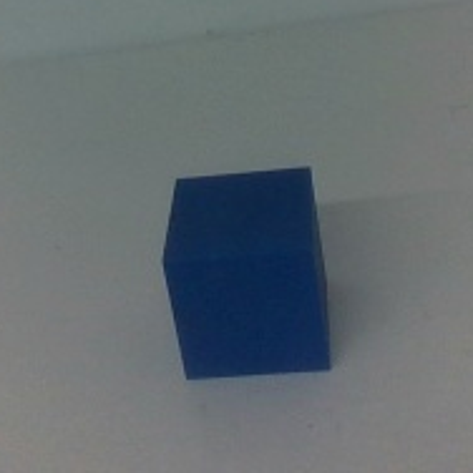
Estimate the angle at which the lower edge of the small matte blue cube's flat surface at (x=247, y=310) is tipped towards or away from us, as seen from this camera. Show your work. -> Normal (right, down, forward): x=-0.01, y=0.61, z=-0.79
Result: Away from us by 41°.
